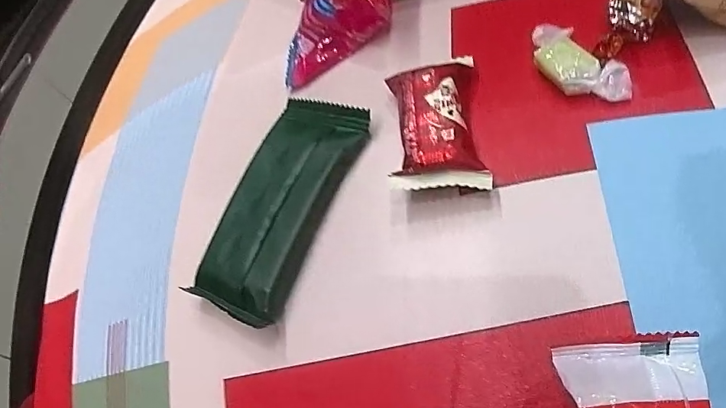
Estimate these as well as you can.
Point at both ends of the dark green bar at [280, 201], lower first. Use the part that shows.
[228, 315] and [346, 94]
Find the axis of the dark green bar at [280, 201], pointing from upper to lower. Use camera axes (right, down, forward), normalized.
[-0.44, 0.84, -0.31]
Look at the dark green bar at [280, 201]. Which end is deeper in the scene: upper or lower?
upper
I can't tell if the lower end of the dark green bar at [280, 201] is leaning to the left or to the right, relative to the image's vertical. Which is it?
left
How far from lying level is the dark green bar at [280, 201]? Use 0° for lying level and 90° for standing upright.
3°
